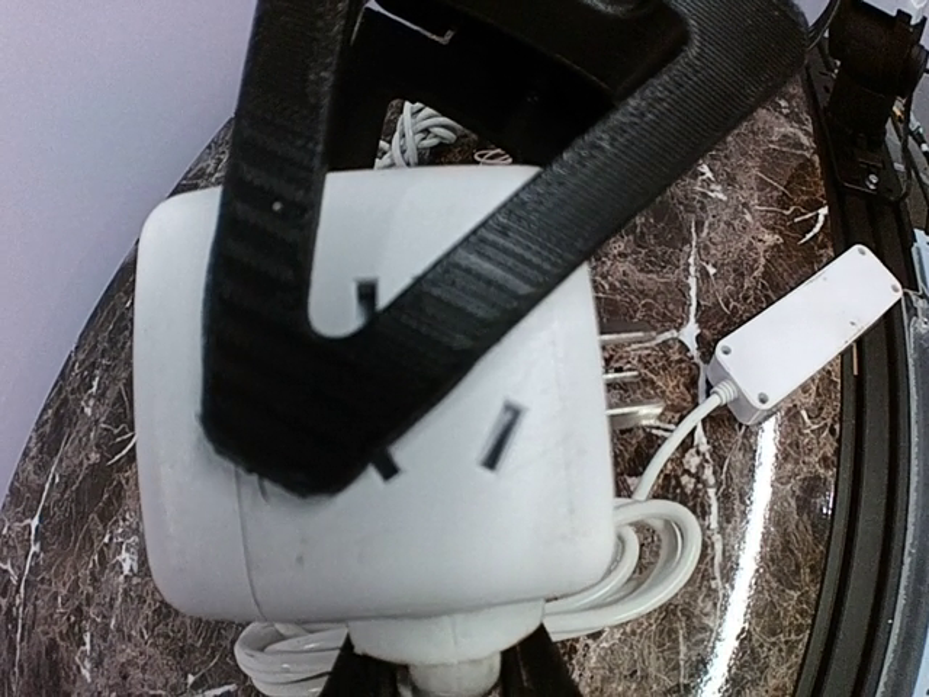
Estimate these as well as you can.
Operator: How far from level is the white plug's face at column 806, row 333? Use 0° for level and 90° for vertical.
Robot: 1°
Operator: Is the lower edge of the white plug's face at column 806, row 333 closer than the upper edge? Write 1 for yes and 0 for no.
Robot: 1
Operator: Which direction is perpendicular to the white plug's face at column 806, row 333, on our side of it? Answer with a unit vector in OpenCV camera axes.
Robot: [-0.22, -0.47, -0.85]
